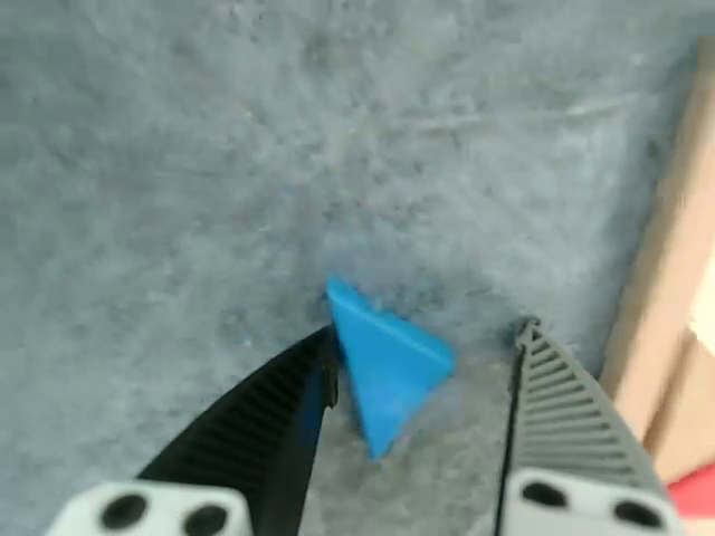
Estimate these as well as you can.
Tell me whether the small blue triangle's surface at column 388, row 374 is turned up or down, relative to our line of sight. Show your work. Normal (right, down, forward): [-0.05, 0.38, -0.92]
Result: down
